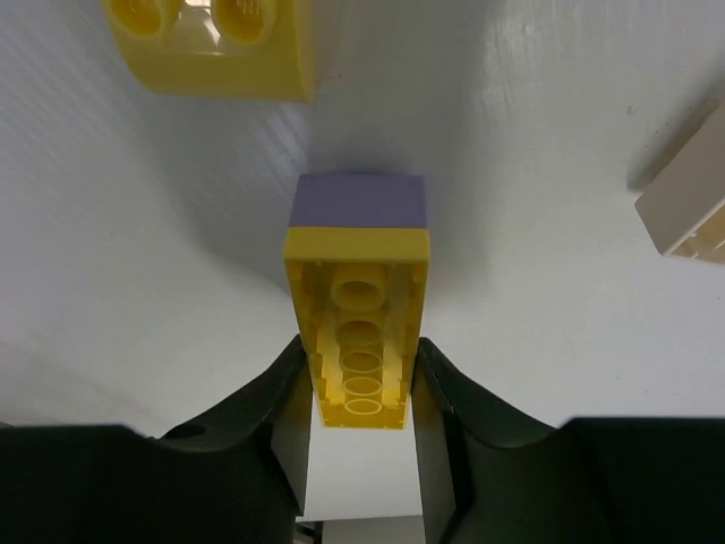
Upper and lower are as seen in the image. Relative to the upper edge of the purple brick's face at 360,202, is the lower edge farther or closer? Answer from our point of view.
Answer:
closer
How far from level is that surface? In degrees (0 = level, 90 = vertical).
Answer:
89°
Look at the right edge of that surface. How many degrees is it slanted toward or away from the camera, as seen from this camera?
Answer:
toward by 3°
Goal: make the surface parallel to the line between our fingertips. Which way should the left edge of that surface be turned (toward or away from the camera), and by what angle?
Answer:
turn it toward the camera by 1°
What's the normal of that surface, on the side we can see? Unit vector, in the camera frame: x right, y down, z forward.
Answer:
x=-0.03, y=-0.63, z=-0.77
